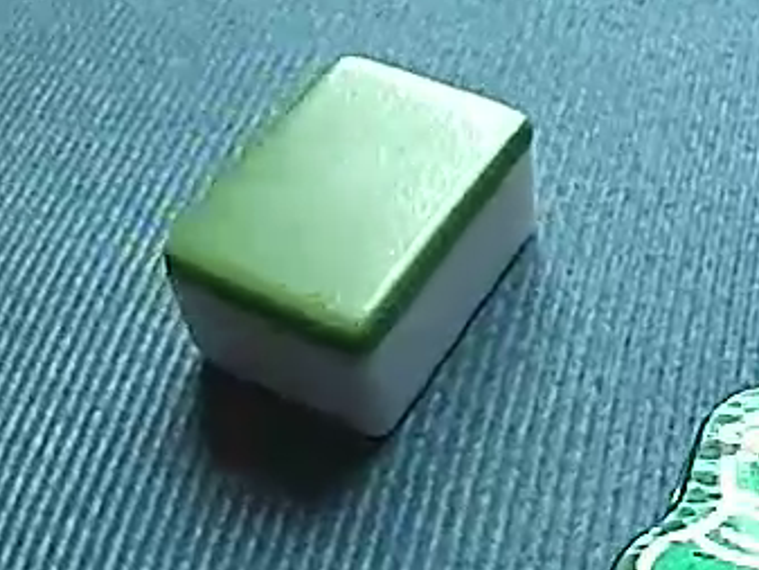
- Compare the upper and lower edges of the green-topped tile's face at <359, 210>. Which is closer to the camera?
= Lower.
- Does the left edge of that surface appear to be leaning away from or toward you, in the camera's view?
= Away.
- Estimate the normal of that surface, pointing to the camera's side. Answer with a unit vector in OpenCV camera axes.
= x=-0.12, y=-0.63, z=-0.77
